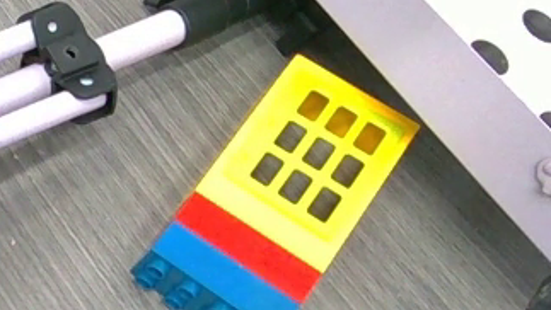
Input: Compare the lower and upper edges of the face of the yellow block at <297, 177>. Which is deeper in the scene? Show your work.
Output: Normal (right, down, forward): (0.41, -0.46, -0.79)
Result: Upper
